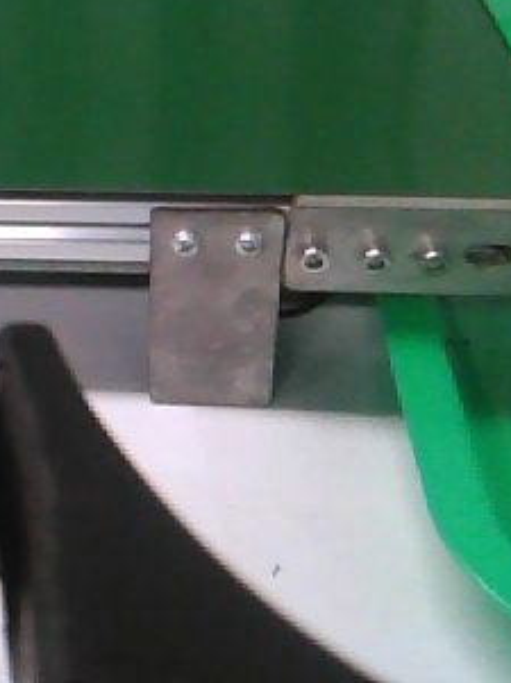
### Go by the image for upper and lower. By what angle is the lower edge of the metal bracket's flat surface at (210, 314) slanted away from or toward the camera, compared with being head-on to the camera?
43 degrees away

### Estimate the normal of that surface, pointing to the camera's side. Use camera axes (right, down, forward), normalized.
x=0.01, y=0.70, z=-0.72

